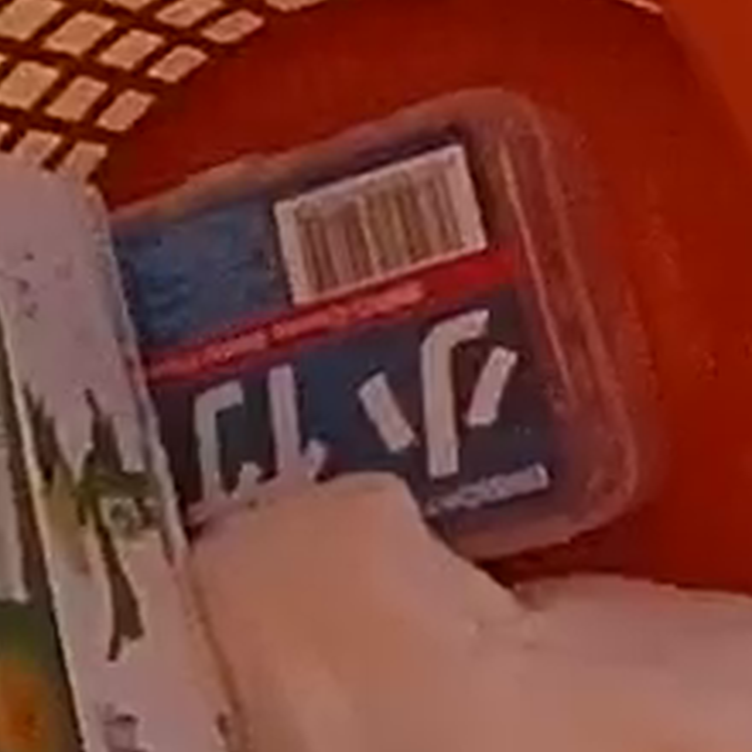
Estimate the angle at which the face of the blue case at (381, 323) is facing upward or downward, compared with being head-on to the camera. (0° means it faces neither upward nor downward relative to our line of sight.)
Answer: 9° up
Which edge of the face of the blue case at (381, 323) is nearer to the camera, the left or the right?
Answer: right
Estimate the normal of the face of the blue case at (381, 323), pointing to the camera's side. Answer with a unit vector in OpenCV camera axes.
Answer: x=-0.19, y=-0.14, z=-0.97
